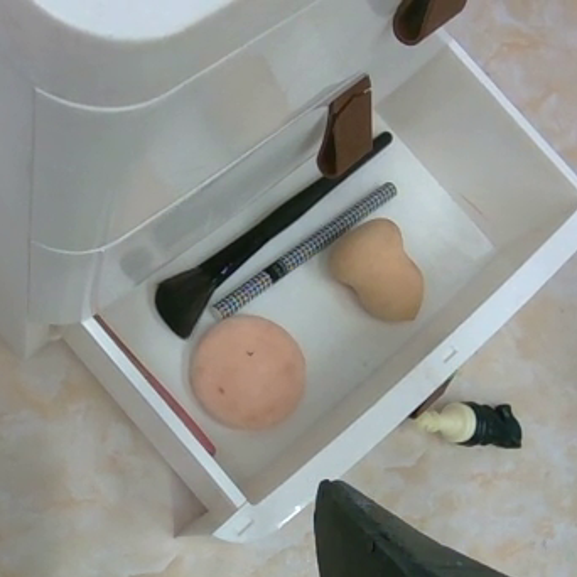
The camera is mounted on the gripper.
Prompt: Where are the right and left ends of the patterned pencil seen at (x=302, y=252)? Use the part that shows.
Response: (x=395, y=186) and (x=216, y=314)

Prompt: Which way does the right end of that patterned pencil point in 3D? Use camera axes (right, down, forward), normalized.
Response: [0.70, -0.51, 0.50]

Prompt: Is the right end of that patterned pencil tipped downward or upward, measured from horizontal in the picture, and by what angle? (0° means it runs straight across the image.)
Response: upward by 36°

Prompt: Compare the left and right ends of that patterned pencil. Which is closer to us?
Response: the left end

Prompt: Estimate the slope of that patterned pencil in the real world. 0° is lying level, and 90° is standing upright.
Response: 2°

